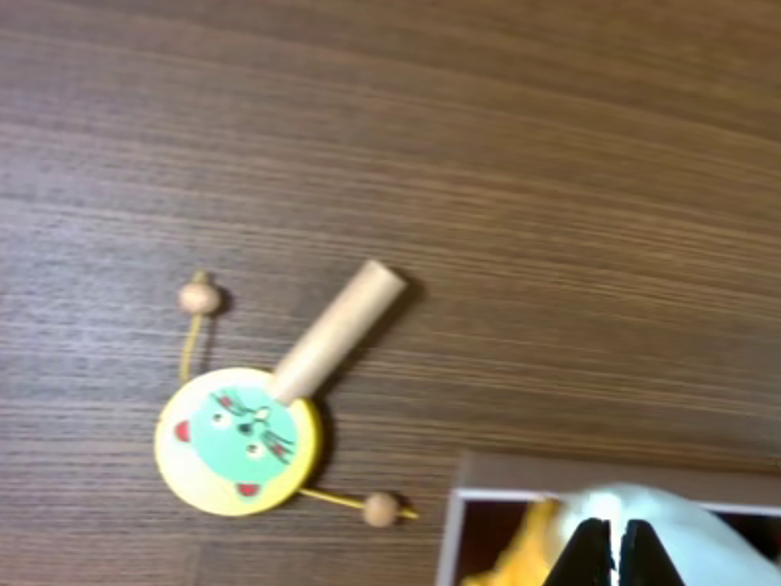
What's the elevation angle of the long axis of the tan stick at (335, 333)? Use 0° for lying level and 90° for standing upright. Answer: 6 deg
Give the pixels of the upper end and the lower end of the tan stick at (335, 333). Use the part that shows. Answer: (390, 271) and (278, 399)
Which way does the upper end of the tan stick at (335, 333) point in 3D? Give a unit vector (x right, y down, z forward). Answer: x=0.64, y=-0.77, z=-0.07
